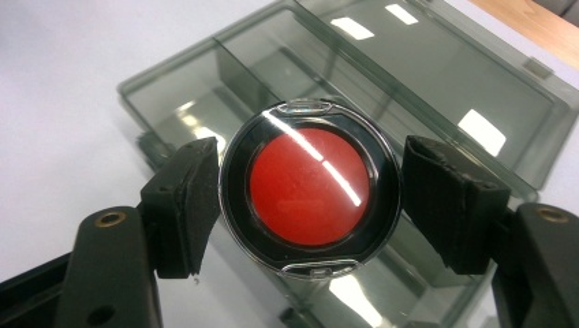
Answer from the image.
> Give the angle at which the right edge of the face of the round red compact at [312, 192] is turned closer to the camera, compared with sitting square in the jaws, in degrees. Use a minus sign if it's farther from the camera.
0
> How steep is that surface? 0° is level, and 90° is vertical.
16°
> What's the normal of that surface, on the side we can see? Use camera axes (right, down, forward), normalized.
x=0.00, y=-0.17, z=-0.98
